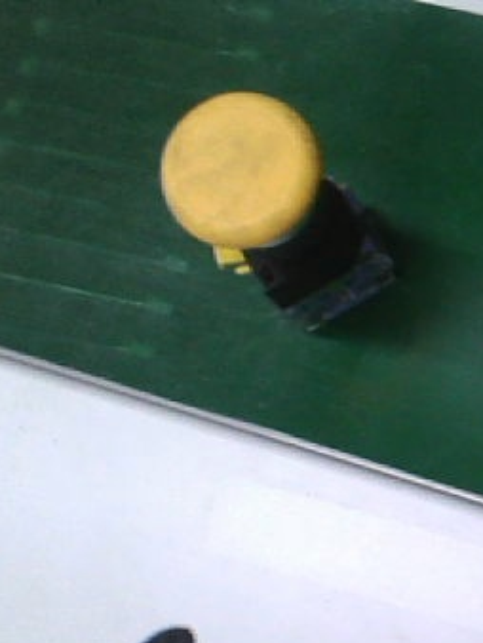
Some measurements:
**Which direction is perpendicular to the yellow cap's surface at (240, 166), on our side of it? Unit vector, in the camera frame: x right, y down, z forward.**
x=-0.34, y=-0.20, z=-0.92

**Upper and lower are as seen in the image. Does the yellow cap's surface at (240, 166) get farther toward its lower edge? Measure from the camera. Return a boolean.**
False

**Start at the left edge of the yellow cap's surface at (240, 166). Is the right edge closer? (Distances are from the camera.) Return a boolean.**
True

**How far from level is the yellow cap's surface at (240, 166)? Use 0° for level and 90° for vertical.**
4°

